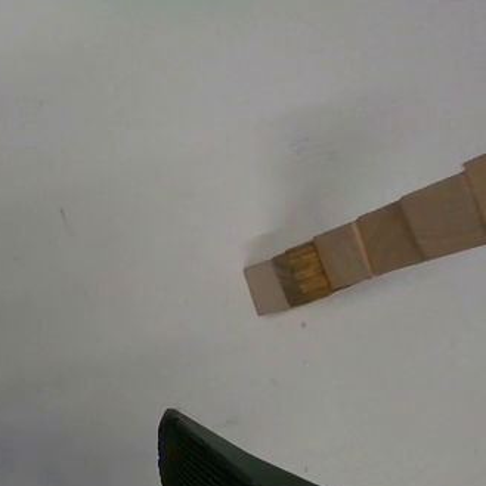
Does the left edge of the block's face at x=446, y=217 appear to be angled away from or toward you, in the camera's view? Away
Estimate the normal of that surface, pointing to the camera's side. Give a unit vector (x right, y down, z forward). x=-0.77, y=0.29, z=-0.56
